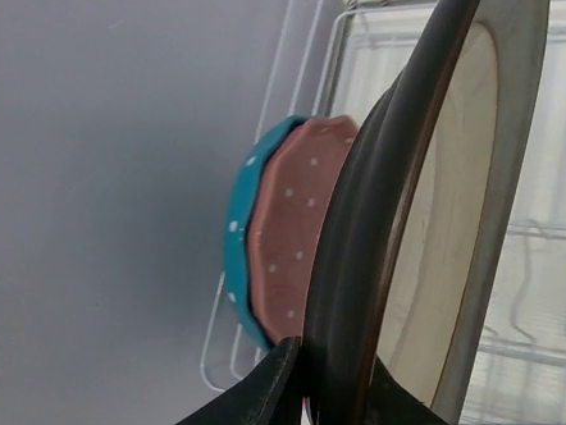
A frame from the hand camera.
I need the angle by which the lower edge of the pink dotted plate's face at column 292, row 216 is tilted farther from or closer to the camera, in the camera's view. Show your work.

Normal (right, down, forward): x=0.76, y=0.03, z=-0.65
Result: 3° farther from the camera

